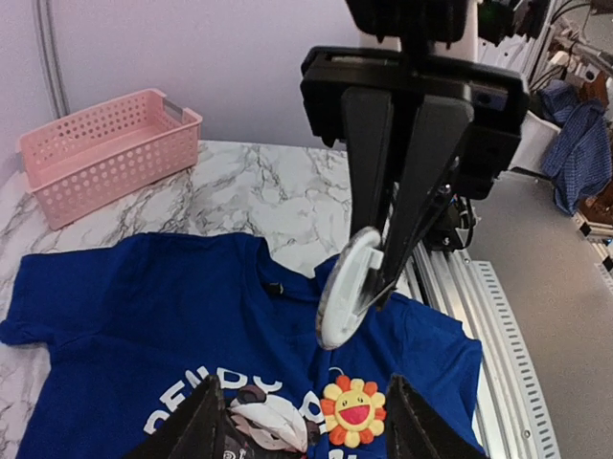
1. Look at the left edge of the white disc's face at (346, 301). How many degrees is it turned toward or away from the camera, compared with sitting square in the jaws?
Toward the camera by 39 degrees
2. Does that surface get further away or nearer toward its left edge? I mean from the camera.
Nearer
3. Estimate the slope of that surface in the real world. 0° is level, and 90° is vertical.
57 degrees
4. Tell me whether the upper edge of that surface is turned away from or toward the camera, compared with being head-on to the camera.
Toward the camera
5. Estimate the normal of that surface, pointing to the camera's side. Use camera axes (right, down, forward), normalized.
(0.63, 0.13, -0.77)
